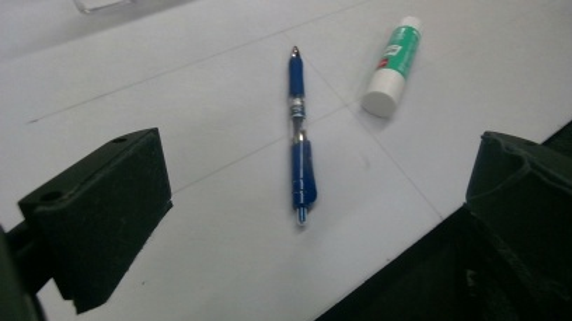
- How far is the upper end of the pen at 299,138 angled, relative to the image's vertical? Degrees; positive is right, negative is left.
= -4
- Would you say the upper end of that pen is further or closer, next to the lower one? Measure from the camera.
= Further.
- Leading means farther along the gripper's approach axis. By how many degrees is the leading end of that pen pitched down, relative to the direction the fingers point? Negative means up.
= -46
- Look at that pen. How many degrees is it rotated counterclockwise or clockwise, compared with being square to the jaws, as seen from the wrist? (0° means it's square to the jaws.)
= Counterclockwise by 4°.
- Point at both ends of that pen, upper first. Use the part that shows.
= 293,47 and 305,224
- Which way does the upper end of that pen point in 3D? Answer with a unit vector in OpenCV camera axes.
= (-0.04, -0.88, 0.47)
